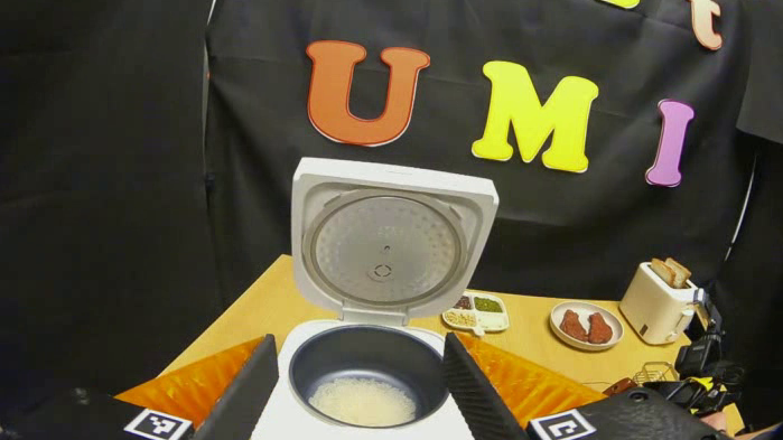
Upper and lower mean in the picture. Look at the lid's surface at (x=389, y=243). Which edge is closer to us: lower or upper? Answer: Upper.
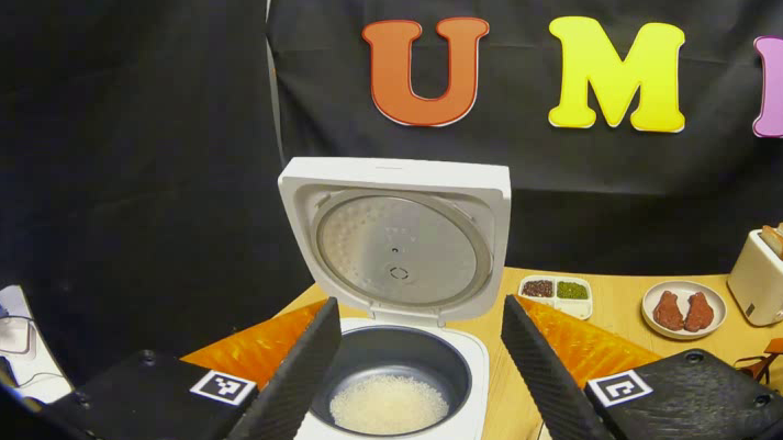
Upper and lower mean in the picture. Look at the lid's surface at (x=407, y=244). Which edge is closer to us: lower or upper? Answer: Upper.
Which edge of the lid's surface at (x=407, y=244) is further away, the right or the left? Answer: Left.
